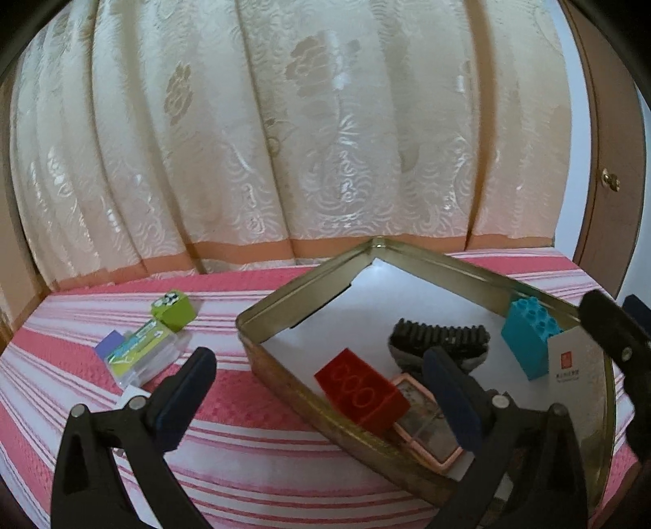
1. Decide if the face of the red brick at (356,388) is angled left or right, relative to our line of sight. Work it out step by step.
Normal (right, down, forward): (-0.54, -0.78, -0.31)
Result: left
